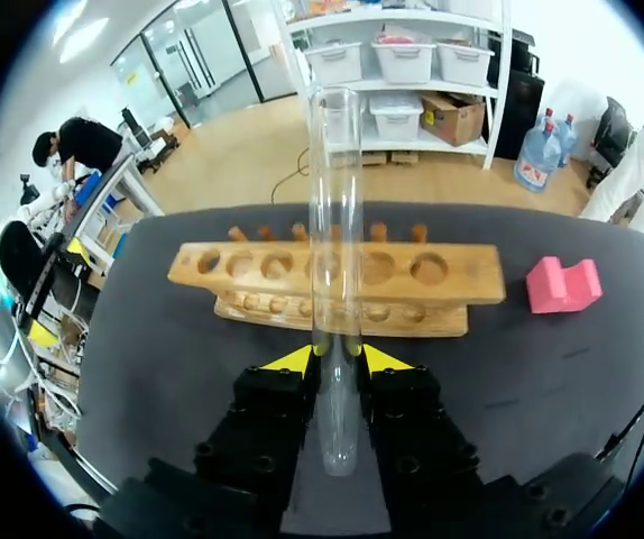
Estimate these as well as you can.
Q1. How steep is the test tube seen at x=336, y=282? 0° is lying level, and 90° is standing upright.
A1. 29 degrees.

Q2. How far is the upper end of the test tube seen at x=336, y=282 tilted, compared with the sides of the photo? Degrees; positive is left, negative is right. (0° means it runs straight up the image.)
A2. 1

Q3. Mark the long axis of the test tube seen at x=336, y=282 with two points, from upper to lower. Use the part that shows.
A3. x=337, y=88 and x=340, y=475

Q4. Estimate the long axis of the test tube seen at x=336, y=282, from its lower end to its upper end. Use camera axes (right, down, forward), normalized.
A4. [-0.01, -1.00, 0.01]

